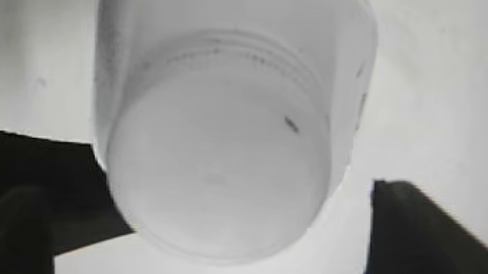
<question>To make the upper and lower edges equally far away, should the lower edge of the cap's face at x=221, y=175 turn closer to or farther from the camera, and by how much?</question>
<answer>Turn it closer to the camera by 32 degrees.</answer>
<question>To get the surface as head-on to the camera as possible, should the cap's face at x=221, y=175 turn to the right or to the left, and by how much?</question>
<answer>Turn it right by 5 degrees.</answer>
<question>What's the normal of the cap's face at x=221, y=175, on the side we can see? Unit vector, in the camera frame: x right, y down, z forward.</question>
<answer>(-0.05, 0.48, -0.87)</answer>
